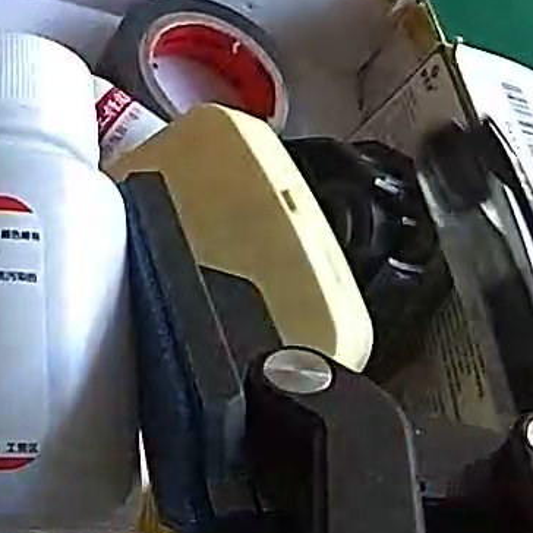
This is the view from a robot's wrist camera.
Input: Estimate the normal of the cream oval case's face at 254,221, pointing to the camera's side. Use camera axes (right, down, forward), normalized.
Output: x=-0.31, y=-0.22, z=-0.93
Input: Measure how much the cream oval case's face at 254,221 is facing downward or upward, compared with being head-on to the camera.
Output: 16° up
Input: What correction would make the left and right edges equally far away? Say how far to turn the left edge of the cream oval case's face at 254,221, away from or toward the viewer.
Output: turn it 20° toward the viewer
